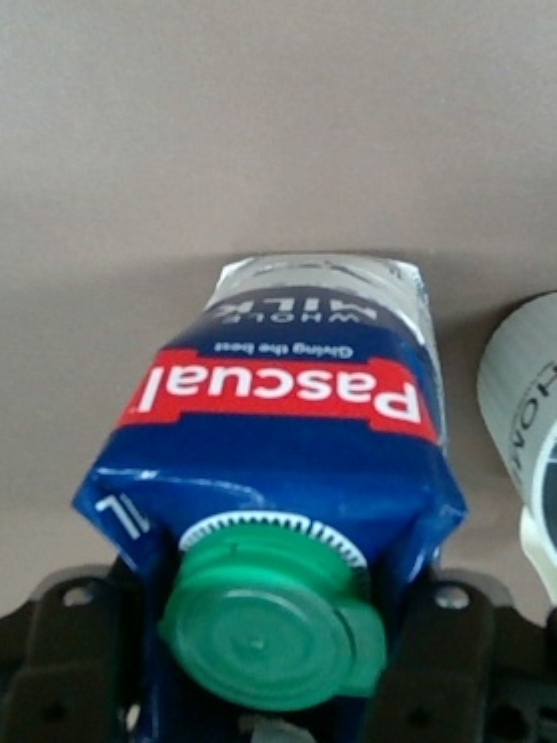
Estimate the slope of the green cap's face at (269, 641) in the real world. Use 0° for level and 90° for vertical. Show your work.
Normal (right, down, forward): [-0.17, 0.46, -0.87]
Up: [-0.06, 0.31, -0.95]
Result: 12°.
